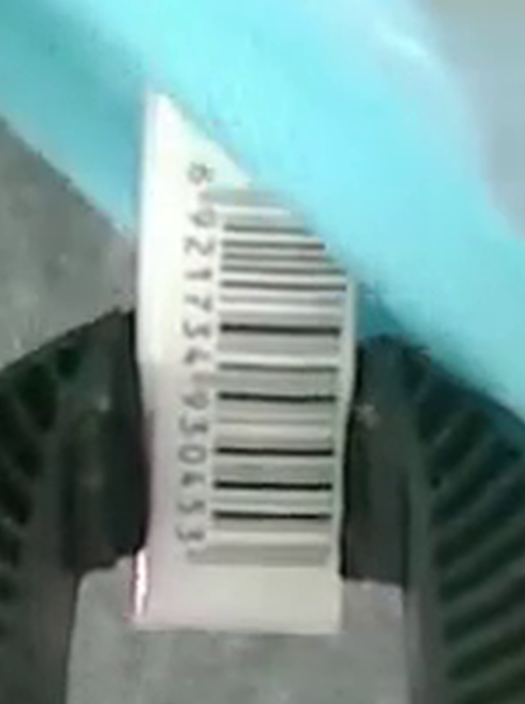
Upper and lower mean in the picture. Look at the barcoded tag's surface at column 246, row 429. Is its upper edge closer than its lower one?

yes

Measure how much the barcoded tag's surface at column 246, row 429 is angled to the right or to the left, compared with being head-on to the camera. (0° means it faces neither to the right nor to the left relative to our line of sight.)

3° left

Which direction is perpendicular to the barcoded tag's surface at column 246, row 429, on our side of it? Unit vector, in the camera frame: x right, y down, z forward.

(-0.05, 0.23, -0.97)

